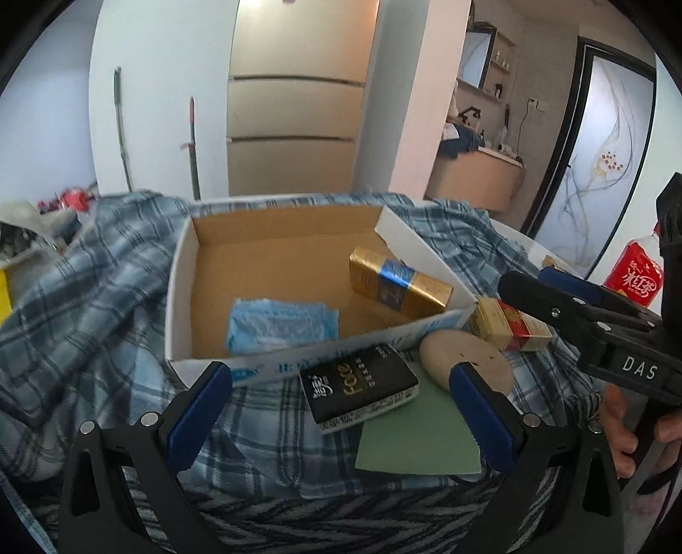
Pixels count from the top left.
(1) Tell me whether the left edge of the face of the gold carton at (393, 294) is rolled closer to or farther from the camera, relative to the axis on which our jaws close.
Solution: Farther from the camera.
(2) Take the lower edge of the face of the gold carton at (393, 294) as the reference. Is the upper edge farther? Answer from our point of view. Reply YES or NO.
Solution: NO
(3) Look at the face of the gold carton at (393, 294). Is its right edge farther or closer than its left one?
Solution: Closer.
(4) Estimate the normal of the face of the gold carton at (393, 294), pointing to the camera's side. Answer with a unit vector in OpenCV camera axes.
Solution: (-0.55, 0.69, -0.47)
